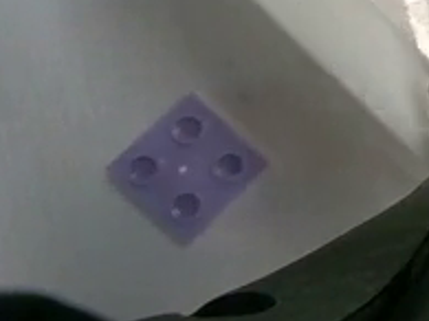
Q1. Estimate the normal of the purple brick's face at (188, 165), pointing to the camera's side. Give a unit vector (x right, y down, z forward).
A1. x=-0.13, y=-0.05, z=-0.99

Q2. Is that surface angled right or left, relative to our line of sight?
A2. left

